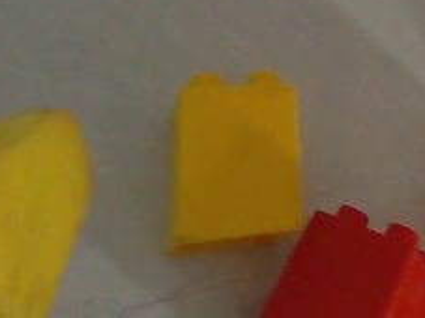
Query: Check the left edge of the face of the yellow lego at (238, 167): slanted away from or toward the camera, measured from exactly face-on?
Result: Toward the camera.
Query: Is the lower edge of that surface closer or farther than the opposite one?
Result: Closer.
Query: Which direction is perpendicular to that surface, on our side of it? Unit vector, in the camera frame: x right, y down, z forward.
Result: [0.11, -0.18, -0.98]
